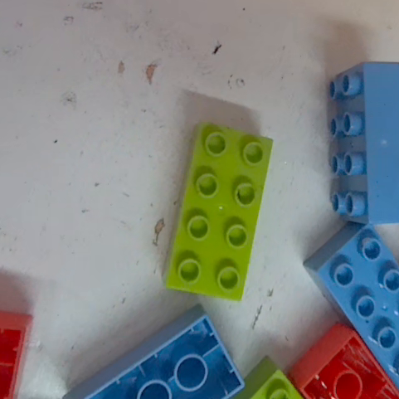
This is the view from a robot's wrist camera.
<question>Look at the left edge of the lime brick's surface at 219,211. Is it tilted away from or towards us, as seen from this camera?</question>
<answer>towards</answer>
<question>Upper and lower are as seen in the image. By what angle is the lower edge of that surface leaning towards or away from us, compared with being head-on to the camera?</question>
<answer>3 degrees away</answer>
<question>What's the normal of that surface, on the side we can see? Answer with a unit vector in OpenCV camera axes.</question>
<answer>x=0.16, y=0.03, z=-0.99</answer>
